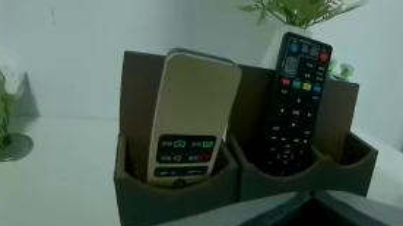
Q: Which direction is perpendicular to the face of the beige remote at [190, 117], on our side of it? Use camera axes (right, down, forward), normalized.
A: [0.20, 0.49, -0.85]
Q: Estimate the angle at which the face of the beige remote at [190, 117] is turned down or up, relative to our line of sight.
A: down by 31°
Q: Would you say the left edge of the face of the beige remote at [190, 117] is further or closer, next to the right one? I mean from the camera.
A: closer
